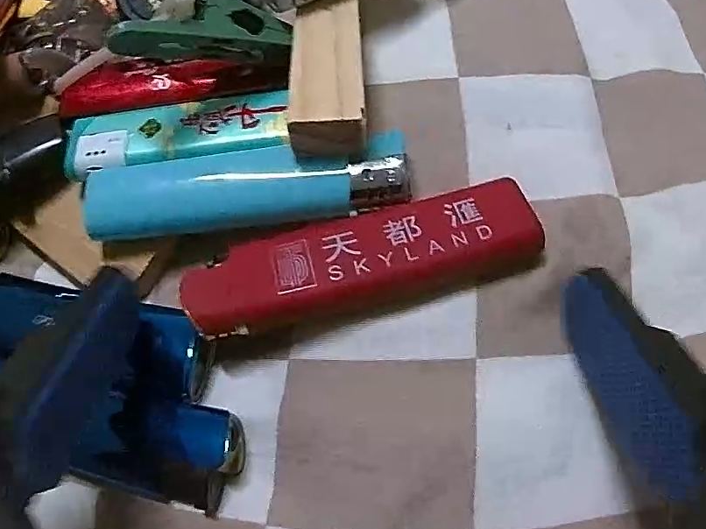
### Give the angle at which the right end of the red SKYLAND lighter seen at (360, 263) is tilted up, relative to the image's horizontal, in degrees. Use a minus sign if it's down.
14

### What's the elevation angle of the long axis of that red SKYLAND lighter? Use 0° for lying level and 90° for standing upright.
4°

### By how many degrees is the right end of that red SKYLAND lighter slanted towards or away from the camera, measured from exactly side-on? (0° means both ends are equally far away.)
4° away

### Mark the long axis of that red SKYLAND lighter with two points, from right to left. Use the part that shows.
(538, 213) and (181, 302)

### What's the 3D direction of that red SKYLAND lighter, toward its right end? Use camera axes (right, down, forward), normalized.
x=0.97, y=-0.24, z=0.05

